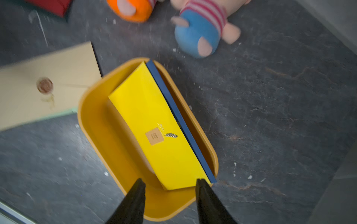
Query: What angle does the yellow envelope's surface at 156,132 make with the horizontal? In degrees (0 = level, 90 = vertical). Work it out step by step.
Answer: Normal (right, down, forward): (-0.39, 0.32, -0.87)
Up: (0.13, 0.02, -0.99)
Result: 36°
